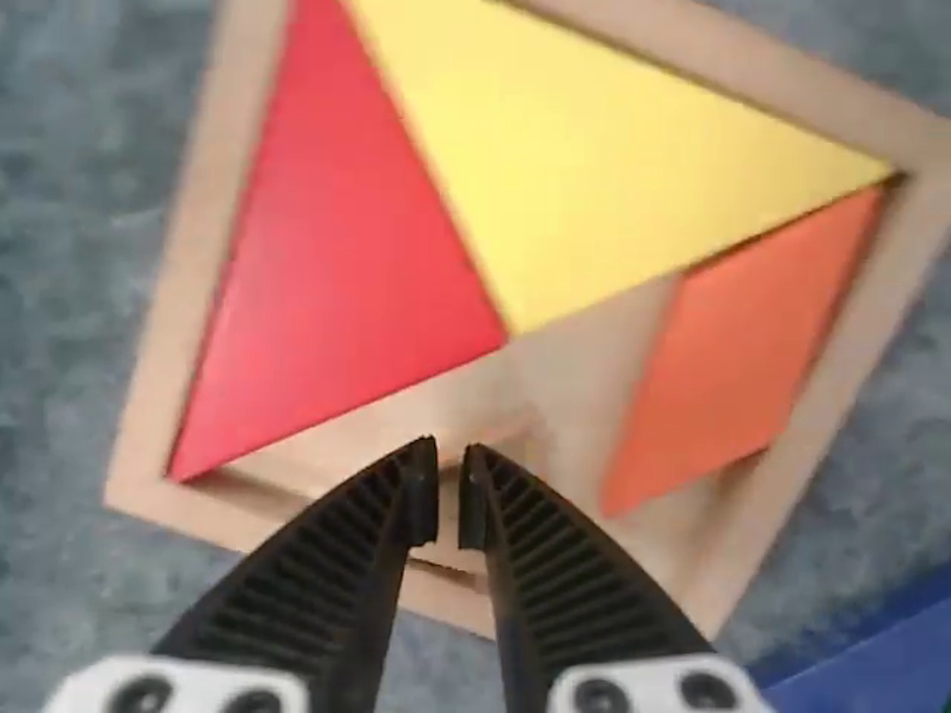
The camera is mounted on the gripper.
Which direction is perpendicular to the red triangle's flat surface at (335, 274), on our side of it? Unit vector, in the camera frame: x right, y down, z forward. x=-0.01, y=0.24, z=-0.97
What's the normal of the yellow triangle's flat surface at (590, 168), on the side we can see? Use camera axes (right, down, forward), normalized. x=-0.03, y=0.28, z=-0.96
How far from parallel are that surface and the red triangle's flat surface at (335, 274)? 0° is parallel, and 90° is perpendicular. 2°.
